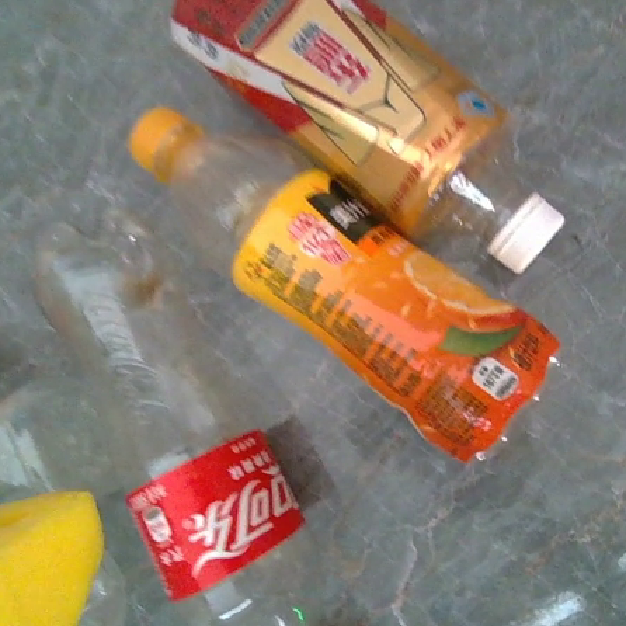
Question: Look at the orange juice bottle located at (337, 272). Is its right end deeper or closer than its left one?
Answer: Closer.

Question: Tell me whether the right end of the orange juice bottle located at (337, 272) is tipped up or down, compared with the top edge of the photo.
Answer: Down.

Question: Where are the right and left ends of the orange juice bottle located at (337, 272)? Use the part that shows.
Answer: (520, 415) and (140, 118)

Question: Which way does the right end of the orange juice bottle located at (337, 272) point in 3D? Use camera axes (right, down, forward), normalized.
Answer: x=0.74, y=0.61, z=-0.30

